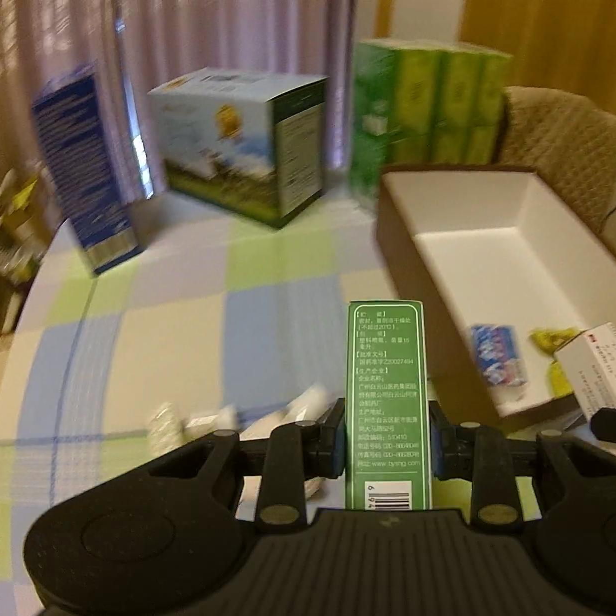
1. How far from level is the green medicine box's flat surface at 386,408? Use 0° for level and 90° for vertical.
14 degrees.
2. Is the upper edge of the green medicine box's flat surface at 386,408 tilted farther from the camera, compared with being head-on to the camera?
Yes.
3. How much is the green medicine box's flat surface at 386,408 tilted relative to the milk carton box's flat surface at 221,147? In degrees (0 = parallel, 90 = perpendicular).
76 degrees.
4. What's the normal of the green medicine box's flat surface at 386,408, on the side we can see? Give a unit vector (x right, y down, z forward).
(-0.17, -0.48, -0.86)
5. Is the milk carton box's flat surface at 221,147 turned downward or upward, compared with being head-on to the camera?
Down.
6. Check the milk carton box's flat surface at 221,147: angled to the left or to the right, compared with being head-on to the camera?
Left.
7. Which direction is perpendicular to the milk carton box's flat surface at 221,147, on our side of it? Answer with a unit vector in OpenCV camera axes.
(-0.55, 0.64, -0.53)
